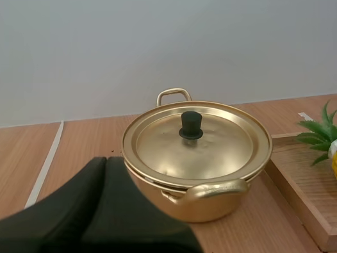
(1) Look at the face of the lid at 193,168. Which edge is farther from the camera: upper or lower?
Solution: upper
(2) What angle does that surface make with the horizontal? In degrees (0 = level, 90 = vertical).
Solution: 2°
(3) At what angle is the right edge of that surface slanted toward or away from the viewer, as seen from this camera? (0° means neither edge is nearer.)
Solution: 0°
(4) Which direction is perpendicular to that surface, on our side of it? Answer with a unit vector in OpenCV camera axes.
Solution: (-0.06, -0.86, -0.51)
